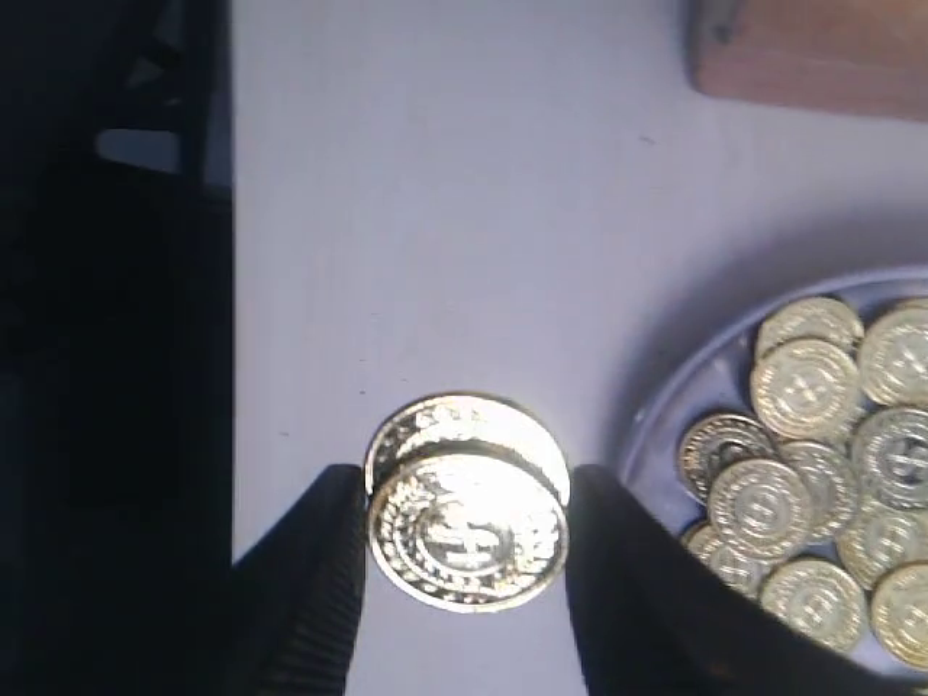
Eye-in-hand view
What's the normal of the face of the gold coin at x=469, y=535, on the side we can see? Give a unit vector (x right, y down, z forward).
(-0.06, 0.39, -0.92)
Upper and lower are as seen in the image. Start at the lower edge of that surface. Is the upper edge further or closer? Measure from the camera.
Closer
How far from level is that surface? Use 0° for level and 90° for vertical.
23 degrees
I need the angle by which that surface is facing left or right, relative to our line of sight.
4 degrees left
